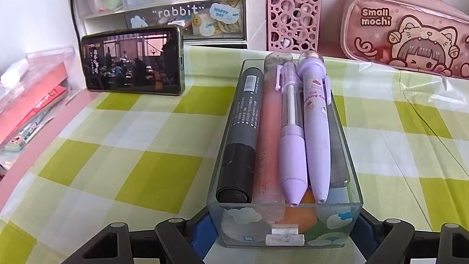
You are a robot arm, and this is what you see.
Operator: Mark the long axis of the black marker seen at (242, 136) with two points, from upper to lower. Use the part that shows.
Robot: (254, 67) and (233, 204)
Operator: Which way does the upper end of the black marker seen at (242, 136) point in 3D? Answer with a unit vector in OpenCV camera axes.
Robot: (0.12, -0.65, 0.75)
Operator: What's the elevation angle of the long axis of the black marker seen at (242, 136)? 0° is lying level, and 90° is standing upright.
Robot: 1 degree
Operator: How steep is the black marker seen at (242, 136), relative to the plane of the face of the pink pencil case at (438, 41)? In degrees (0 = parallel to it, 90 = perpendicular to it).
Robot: 84 degrees
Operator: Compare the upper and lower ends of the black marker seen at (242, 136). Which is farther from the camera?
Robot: Upper
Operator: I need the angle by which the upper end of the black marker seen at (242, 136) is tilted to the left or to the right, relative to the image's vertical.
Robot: 9 degrees right
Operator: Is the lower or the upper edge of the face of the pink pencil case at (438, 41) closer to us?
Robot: Upper
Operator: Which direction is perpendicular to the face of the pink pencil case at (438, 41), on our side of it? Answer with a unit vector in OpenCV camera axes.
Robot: (-0.21, 0.59, -0.78)
